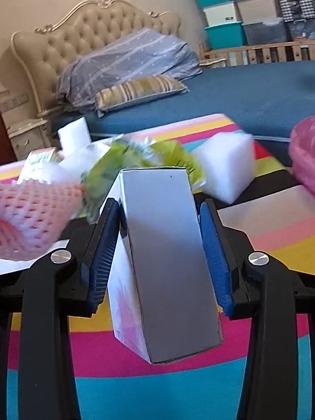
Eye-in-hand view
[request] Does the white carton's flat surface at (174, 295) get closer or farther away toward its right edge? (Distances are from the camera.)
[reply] farther away
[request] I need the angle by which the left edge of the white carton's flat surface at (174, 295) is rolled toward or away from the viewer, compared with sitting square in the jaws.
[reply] 14° toward
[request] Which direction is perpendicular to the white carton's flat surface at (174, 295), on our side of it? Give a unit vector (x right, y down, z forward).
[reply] [0.23, -0.33, -0.92]
